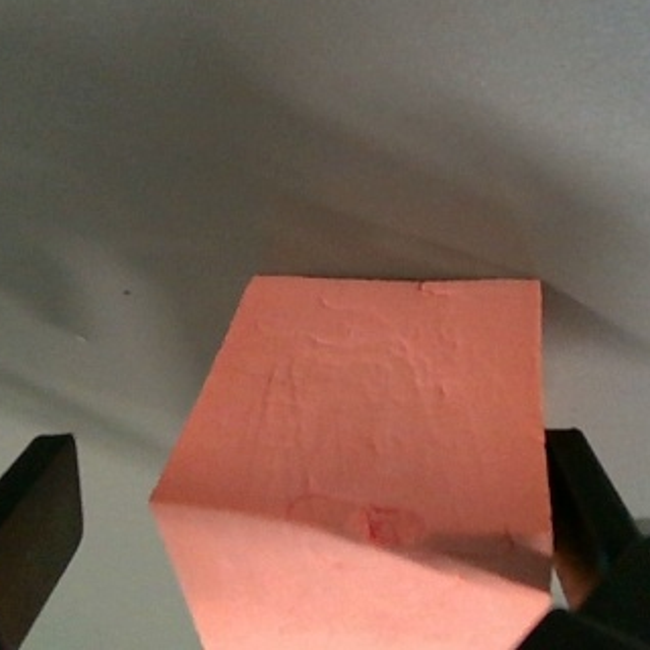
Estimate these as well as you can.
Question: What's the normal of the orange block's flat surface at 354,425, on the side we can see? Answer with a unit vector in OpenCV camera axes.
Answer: x=-0.11, y=-0.76, z=-0.64

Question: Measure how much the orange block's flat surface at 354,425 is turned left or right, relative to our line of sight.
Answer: Left by 7°.

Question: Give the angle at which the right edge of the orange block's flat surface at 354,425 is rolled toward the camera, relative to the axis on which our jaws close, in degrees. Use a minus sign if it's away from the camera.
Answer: 4

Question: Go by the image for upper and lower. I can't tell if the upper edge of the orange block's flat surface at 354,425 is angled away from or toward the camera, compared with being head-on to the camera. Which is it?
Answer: Away from the camera.

